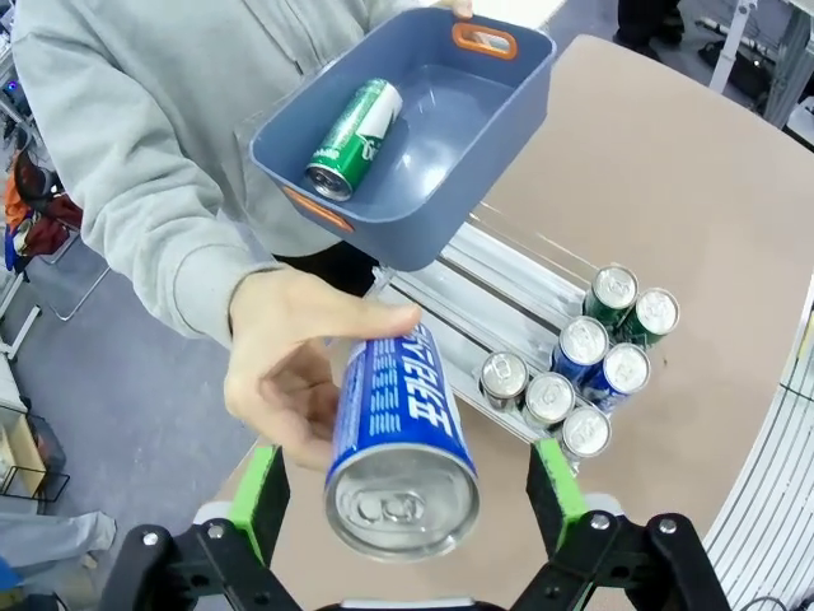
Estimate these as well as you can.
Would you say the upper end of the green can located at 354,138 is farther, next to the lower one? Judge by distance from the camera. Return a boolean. true
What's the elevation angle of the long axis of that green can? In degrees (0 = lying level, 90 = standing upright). 1 degree
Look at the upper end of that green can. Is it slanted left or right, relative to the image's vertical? right
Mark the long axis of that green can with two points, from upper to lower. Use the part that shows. 389,82 and 322,195
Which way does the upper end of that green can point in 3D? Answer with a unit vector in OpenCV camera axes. [0.38, -0.89, 0.26]
